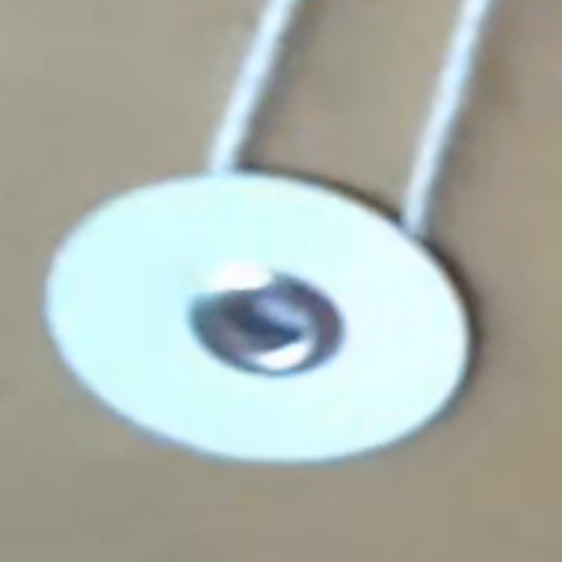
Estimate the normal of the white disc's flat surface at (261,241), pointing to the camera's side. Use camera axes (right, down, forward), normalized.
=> (-0.28, 0.67, -0.69)
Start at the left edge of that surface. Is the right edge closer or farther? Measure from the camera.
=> Closer.
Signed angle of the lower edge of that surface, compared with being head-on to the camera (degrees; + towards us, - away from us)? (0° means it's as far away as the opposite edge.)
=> -43
